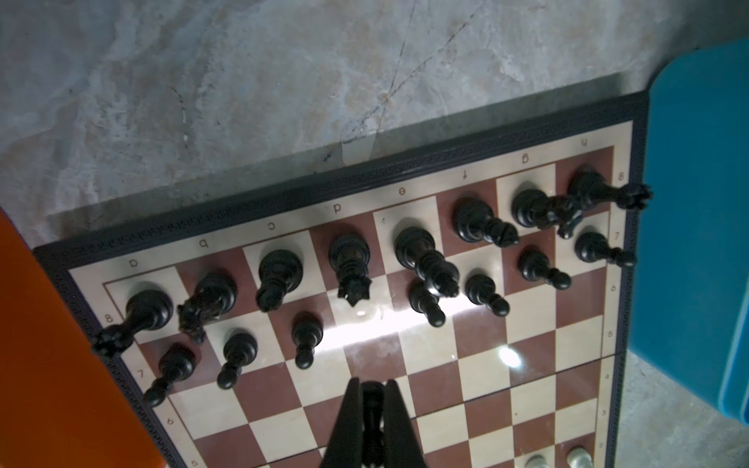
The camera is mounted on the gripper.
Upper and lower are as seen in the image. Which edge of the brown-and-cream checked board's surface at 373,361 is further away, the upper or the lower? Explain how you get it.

Normal (right, down, forward): [0.15, 0.27, -0.95]
Result: Lower

